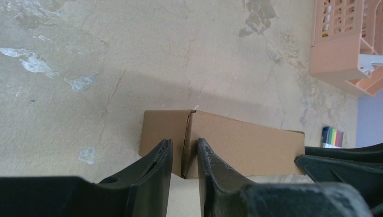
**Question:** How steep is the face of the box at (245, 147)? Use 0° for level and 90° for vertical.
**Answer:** 3 degrees

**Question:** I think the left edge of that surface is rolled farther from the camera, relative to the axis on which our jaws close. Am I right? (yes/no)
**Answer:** no

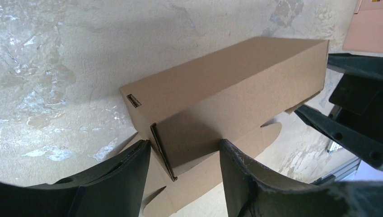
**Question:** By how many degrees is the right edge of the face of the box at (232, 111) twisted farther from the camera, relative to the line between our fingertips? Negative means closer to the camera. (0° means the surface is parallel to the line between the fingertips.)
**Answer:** 28

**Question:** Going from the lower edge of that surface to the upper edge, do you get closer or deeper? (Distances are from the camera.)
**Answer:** closer

